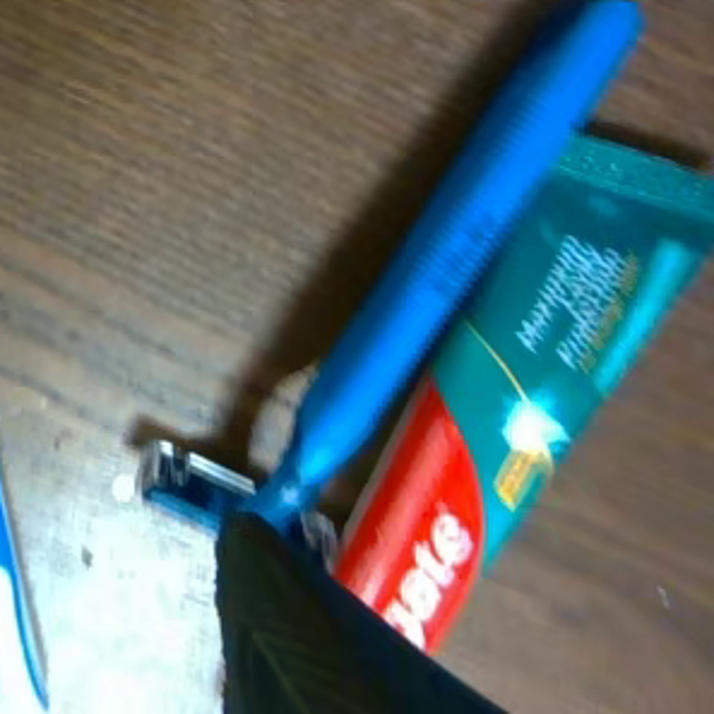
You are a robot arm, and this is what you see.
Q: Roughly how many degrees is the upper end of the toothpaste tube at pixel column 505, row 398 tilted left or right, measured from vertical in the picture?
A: right by 33°
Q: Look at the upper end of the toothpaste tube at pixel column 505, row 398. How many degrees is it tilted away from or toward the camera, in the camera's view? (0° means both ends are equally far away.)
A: toward the camera by 4°
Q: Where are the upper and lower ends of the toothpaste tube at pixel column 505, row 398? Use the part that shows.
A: column 664, row 158 and column 366, row 610
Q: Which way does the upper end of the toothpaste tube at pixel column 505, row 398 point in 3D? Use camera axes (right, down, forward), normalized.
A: x=0.48, y=-0.87, z=-0.09
